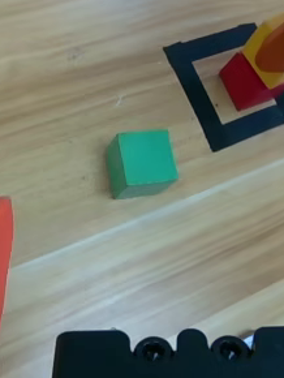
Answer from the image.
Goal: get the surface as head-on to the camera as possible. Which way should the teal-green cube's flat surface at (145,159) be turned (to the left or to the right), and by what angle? Turn it left by 18 degrees
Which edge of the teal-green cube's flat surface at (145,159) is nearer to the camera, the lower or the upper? Lower
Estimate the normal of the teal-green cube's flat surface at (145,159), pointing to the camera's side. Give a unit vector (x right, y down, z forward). x=0.29, y=-0.27, z=-0.92
